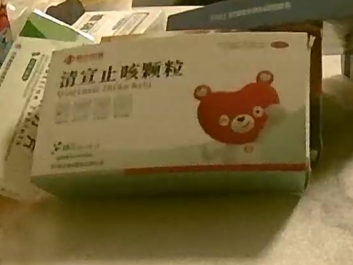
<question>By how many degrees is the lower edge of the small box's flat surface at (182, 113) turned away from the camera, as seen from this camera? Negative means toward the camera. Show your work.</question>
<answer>Normal (right, down, forward): x=-0.21, y=-0.36, z=-0.91
Result: -24</answer>
